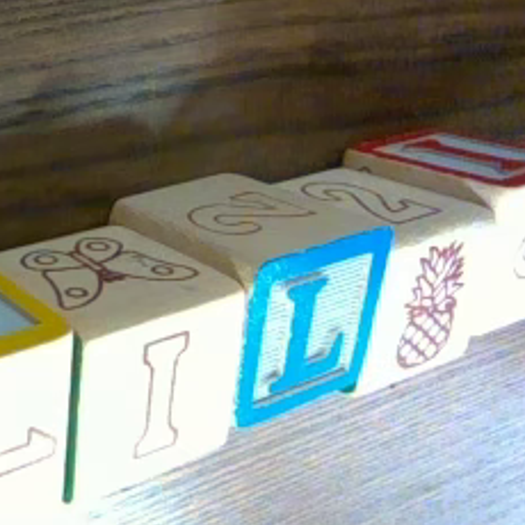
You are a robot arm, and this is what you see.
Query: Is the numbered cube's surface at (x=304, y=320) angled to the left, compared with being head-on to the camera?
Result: Nope.
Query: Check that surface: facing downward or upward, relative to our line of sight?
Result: Down.
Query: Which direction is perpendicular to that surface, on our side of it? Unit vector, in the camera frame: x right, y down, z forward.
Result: (0.76, 0.33, -0.56)
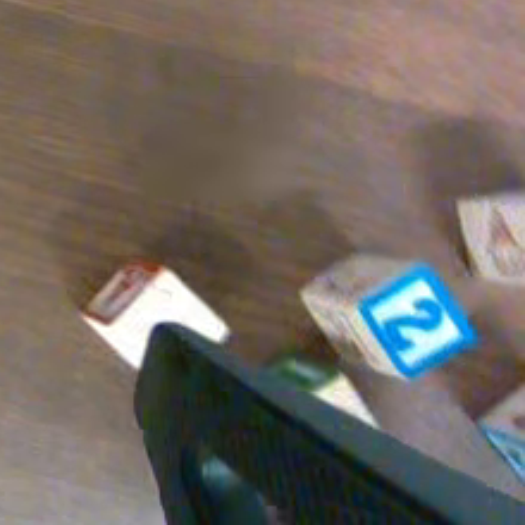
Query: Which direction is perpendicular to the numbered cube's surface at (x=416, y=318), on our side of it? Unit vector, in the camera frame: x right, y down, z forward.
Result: (0.50, 0.07, -0.86)
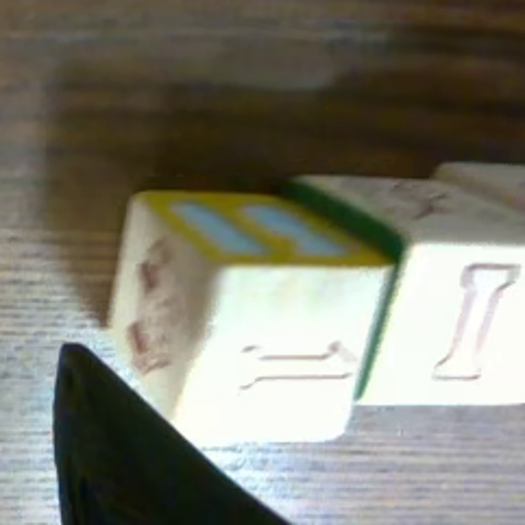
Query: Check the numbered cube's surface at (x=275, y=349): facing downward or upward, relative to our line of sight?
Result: Down.
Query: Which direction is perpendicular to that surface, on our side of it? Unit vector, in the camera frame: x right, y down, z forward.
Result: (0.50, 0.41, -0.76)
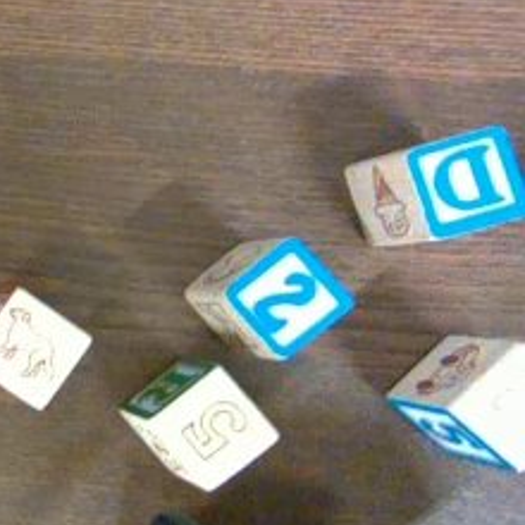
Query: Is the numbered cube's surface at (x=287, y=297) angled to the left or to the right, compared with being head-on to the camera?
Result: Right.
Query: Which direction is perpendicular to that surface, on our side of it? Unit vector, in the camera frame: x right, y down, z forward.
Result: (0.44, -0.03, -0.90)
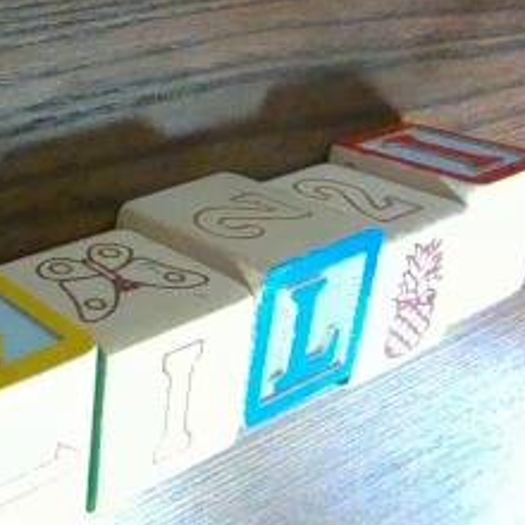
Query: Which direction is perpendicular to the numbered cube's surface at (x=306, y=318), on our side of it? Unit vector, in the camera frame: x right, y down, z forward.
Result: (0.79, 0.35, -0.50)
